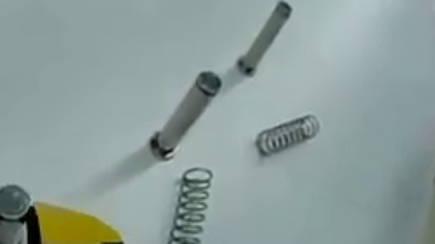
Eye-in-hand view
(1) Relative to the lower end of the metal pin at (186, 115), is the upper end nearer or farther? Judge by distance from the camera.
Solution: Nearer
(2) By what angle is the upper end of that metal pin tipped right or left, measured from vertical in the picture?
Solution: 36 degrees right
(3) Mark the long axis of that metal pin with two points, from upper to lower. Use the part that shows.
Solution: (215, 73) and (155, 155)
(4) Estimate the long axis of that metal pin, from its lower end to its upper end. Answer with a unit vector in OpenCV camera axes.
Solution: [0.47, -0.53, -0.71]
